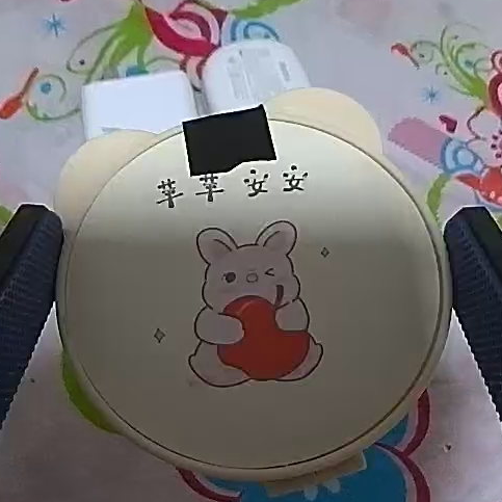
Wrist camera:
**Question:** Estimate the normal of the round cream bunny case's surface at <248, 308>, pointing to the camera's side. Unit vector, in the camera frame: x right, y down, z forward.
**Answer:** (-0.08, -0.32, -0.94)

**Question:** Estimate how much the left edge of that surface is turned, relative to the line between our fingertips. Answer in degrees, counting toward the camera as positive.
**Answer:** -4

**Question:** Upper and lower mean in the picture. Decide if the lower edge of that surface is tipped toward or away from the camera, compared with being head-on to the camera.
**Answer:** toward

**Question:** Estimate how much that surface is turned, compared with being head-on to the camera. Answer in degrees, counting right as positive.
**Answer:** -5

